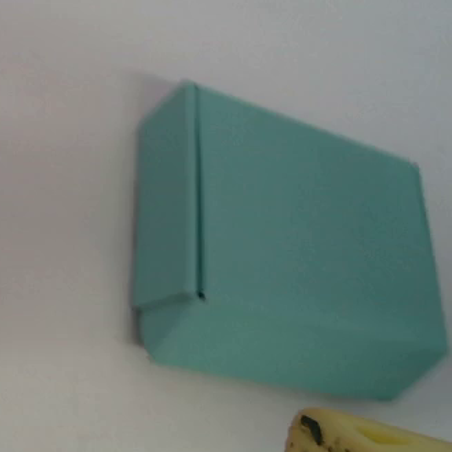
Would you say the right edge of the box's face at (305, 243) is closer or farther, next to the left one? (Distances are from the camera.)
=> farther
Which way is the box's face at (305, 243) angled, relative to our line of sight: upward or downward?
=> up
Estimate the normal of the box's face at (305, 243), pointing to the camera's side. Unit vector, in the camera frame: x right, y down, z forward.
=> x=0.63, y=-0.32, z=-0.71
